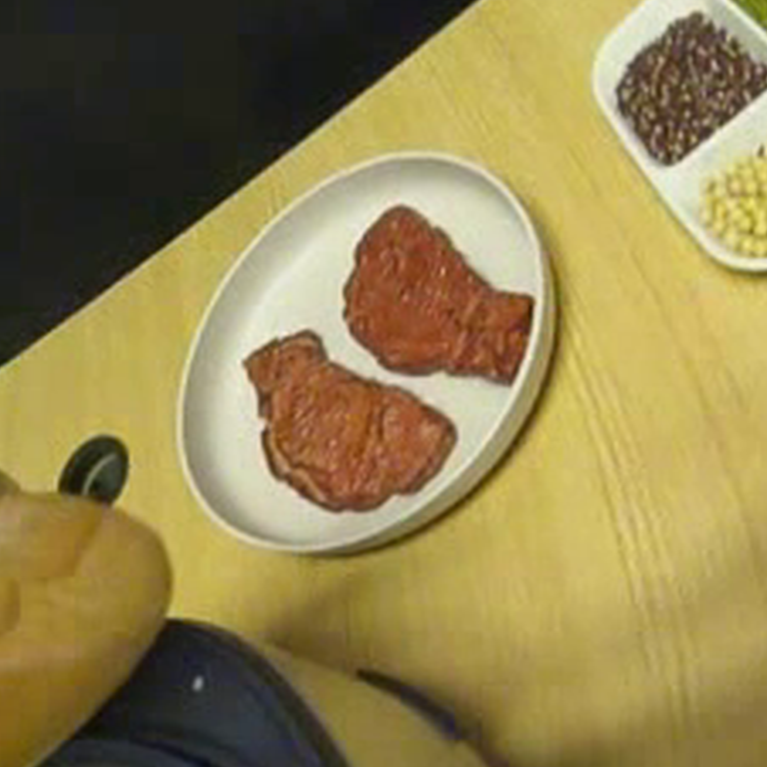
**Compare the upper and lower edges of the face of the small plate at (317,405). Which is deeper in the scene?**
upper

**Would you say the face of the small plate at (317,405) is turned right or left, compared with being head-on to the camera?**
left

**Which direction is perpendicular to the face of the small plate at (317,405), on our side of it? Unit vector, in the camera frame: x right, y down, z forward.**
x=-0.56, y=-0.40, z=-0.73

